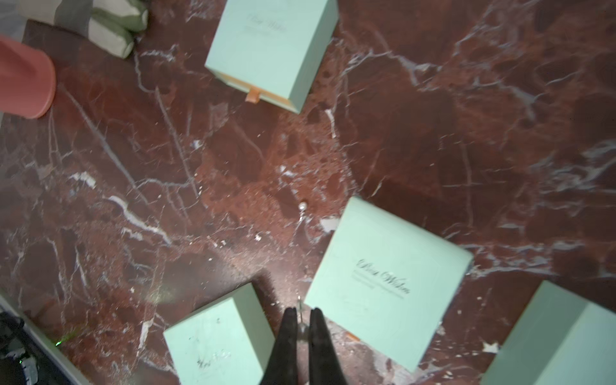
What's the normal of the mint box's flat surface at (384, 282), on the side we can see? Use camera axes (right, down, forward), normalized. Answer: (-0.23, -0.01, -0.97)
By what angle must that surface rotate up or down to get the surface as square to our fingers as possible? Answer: Turn it down by 27°
